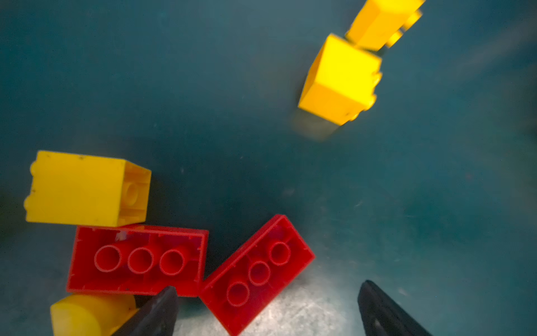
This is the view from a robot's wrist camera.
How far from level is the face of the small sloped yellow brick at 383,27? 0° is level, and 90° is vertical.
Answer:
89°
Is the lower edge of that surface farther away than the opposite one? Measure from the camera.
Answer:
yes
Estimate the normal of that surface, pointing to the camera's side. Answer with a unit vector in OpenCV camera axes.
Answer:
[0.06, 0.98, -0.17]
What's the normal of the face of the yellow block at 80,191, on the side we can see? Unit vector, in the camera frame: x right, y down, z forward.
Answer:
[0.20, -0.16, -0.97]
